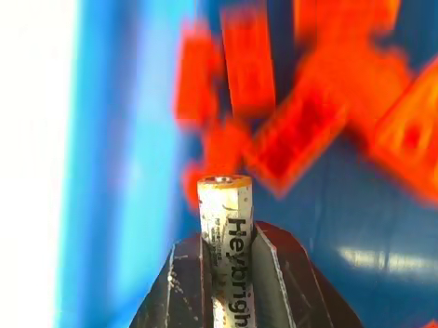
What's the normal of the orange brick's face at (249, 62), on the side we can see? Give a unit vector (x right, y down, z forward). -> [0.00, -0.11, -0.99]
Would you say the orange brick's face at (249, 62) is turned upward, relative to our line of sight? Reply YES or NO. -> YES
